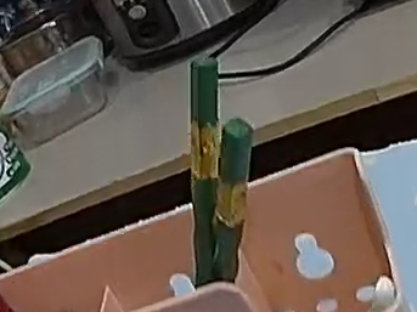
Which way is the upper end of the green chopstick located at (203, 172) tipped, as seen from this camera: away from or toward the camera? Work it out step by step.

Ends: upper (204, 58); lower (203, 285)
Axis, lower to upper (right, down, forward): [0.00, -0.89, -0.46]
Result: Toward

